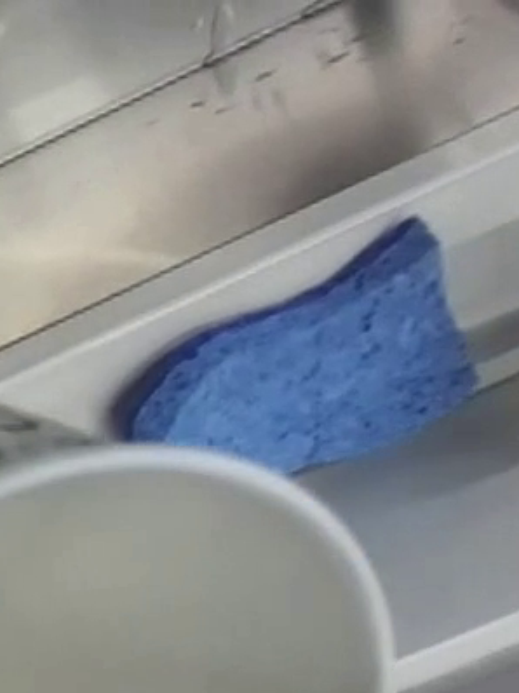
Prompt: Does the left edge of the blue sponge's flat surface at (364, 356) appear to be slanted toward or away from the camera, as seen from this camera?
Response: toward

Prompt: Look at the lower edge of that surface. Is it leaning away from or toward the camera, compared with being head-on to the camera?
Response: away

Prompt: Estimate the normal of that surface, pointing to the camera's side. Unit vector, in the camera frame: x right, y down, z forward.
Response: x=0.49, y=0.35, z=-0.80

